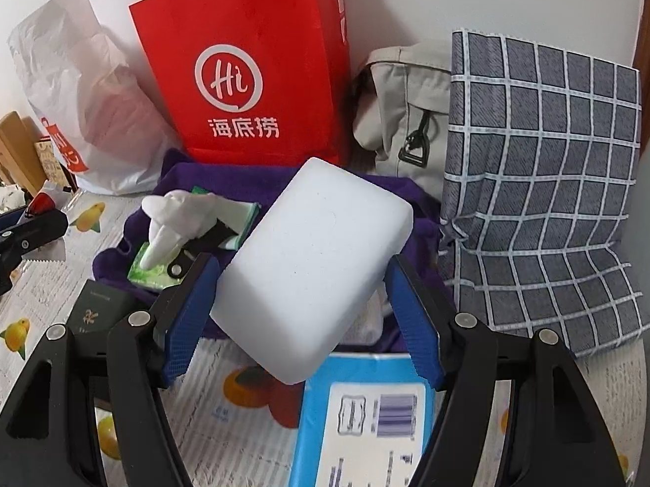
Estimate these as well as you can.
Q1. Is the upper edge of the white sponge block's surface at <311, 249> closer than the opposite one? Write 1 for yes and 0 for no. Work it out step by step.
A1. Normal (right, down, forward): x=-0.19, y=-0.32, z=-0.93
Result: 0

